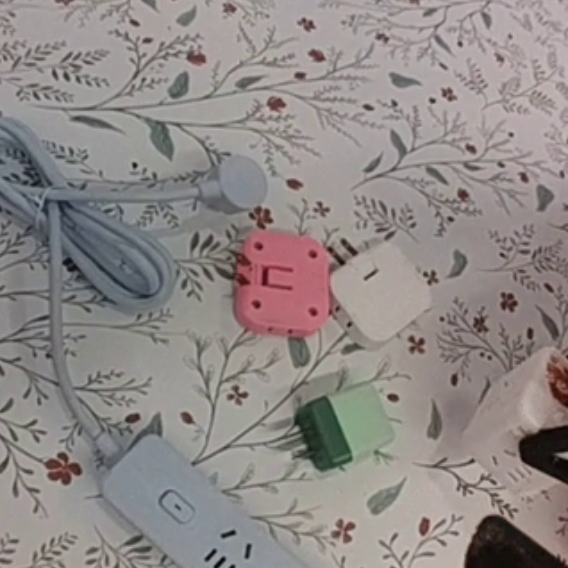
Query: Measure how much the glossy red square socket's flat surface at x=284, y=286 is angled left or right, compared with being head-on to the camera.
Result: 17 degrees right
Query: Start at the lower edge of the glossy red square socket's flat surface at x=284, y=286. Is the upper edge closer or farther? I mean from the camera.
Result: Farther
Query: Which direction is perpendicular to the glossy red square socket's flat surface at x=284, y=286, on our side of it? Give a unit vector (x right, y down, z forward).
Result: x=0.27, y=-0.40, z=-0.88
